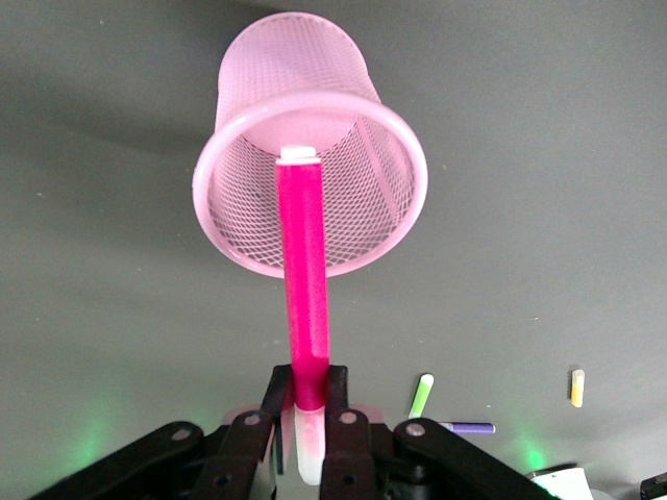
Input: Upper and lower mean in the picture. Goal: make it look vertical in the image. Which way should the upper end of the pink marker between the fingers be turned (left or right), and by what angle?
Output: Turn it 2 deg right.
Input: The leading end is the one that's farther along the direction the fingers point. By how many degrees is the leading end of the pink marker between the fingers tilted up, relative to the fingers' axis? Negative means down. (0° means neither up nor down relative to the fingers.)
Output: -74
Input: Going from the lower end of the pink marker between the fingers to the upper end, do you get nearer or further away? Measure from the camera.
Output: Nearer.
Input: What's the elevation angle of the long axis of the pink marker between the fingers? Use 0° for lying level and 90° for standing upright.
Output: 25 deg.
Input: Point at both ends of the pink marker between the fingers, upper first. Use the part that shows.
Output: (300, 146) and (312, 484)
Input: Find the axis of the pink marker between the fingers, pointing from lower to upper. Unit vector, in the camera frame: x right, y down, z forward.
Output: [-0.01, -0.94, -0.35]
